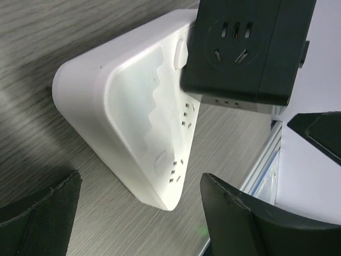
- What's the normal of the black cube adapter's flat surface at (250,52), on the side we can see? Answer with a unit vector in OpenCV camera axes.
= x=-0.33, y=-0.05, z=-0.94
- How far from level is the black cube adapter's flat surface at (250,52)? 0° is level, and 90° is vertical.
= 74°
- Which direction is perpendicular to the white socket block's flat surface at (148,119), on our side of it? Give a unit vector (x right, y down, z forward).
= x=0.88, y=0.20, z=-0.43
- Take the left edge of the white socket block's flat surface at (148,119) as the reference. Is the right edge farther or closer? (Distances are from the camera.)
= farther
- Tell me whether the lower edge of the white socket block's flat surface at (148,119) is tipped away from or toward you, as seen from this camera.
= away
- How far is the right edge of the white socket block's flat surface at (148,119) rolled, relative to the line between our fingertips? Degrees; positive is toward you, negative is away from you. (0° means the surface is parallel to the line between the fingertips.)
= -56
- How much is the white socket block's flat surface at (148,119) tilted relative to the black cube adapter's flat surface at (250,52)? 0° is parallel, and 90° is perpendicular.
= 84°
